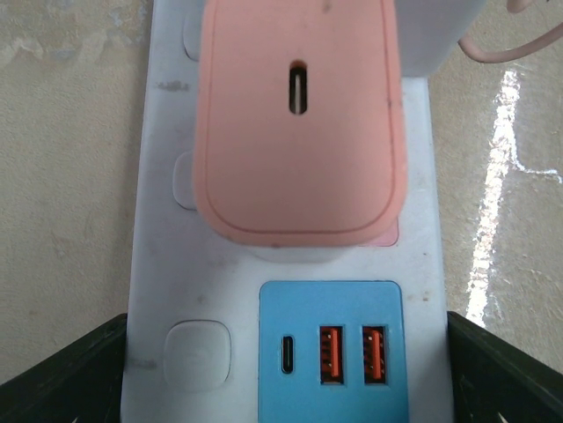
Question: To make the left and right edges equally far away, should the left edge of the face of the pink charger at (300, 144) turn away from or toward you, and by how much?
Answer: Turn it toward me by 1 degree

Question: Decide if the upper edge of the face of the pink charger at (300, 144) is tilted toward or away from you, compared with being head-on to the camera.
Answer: Away from me

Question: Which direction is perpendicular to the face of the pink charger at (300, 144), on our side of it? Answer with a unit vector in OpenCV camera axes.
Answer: (-0.06, -0.18, -0.98)

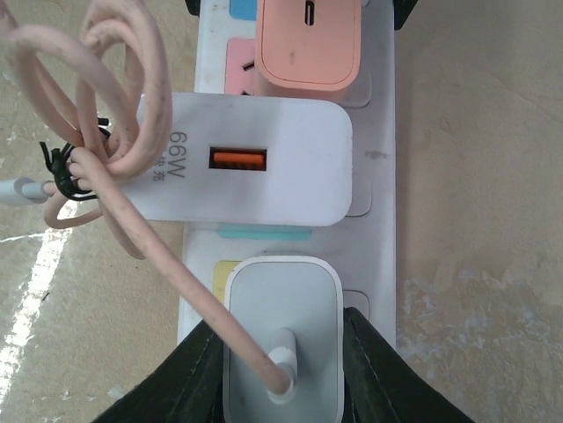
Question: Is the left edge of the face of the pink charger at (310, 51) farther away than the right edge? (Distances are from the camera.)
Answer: No

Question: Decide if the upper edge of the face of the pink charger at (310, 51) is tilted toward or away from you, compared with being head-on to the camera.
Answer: Away from me

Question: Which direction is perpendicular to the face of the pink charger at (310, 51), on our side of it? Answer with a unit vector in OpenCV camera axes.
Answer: (0.10, -0.08, -0.99)

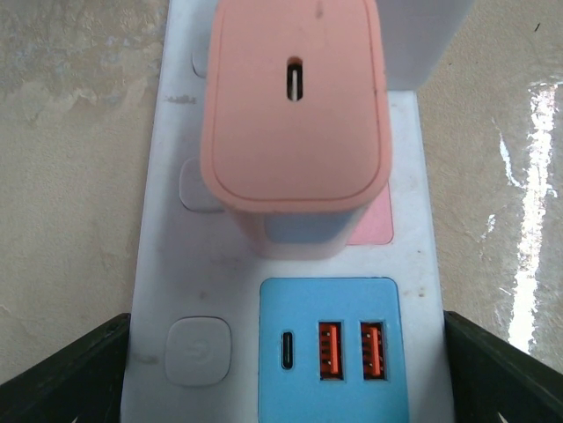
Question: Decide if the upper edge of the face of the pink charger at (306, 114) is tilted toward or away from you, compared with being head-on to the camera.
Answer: Away from me

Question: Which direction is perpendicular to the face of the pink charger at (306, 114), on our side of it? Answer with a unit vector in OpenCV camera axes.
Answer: (-0.03, -0.29, -0.96)

